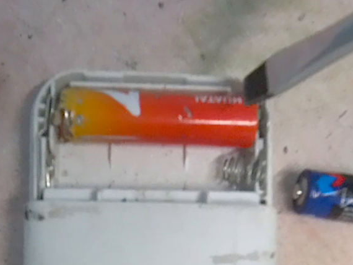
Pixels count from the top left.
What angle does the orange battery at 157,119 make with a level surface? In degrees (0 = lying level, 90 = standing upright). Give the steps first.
Ends: left 57,114; right 259,125
Axis, right to left (right, down, forward): (-0.99, -0.06, -0.09)
Up: (0.11, -0.37, -0.92)
Result: 0 degrees
